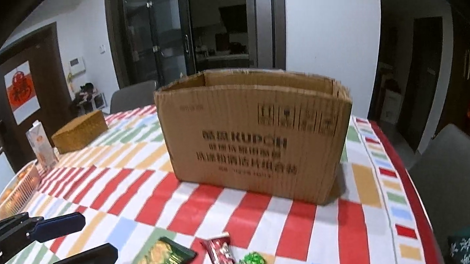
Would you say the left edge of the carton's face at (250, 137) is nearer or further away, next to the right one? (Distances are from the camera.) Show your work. Normal (right, down, forward): x=-0.34, y=0.44, z=-0.83
Result: further away
